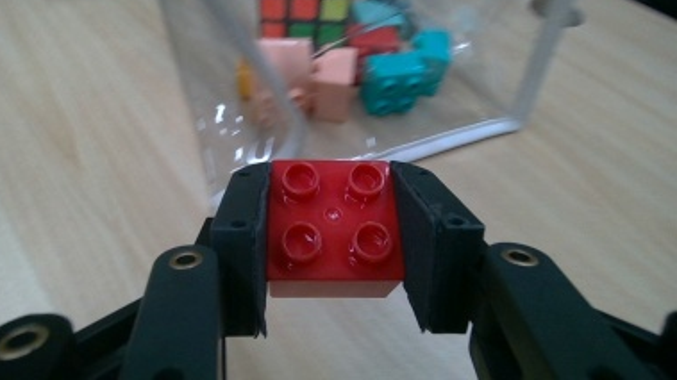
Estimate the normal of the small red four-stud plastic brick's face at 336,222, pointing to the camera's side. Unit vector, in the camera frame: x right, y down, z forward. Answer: x=0.12, y=-0.44, z=-0.89
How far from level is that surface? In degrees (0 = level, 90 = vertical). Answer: 7°
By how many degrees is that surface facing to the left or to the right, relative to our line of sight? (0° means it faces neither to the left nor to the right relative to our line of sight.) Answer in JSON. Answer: {"direction": "right", "degrees": 7}
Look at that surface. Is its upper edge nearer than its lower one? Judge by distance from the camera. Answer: No
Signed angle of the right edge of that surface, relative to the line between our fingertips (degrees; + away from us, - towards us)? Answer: 1
